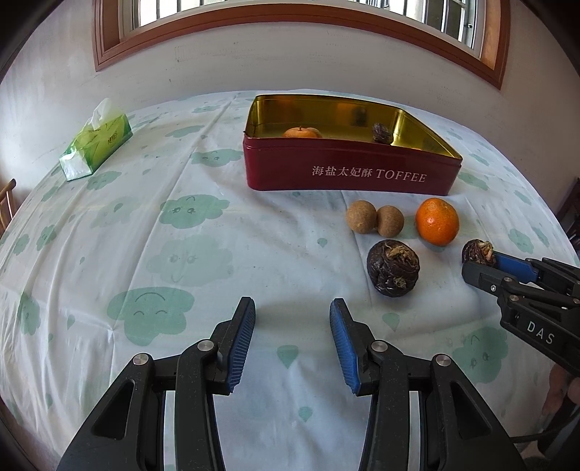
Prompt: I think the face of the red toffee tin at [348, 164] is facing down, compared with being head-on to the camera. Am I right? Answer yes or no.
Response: Yes

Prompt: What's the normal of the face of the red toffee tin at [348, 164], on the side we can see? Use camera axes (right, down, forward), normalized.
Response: x=0.07, y=0.73, z=-0.68

